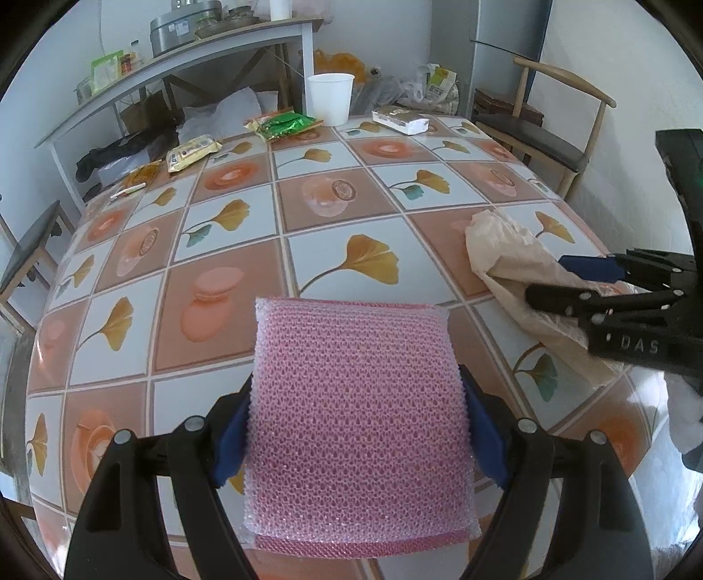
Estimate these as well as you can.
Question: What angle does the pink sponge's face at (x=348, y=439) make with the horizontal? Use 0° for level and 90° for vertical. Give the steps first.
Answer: Normal (right, down, forward): x=0.08, y=-0.61, z=-0.79
Up: x=-0.02, y=-0.64, z=-0.77
Result: 6°

